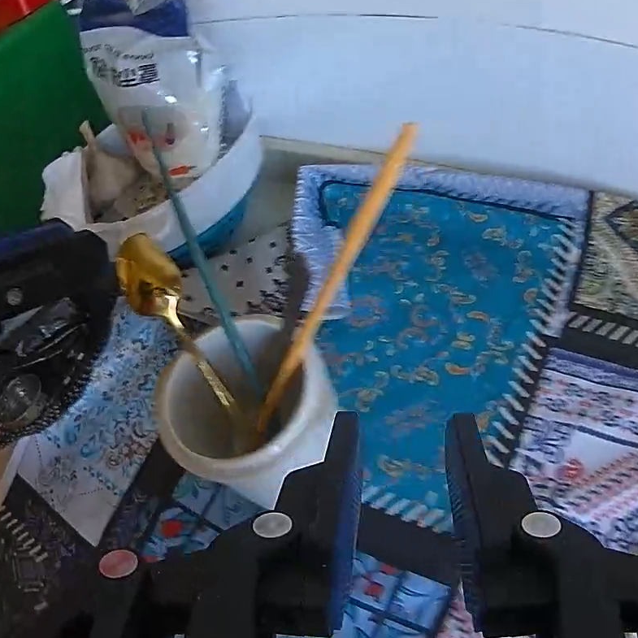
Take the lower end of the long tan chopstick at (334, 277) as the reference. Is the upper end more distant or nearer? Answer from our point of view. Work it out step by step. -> Ends: upper (417, 124); lower (256, 433)
Axis, lower to upper (right, down, forward): [0.38, -0.73, -0.56]
Result: Nearer
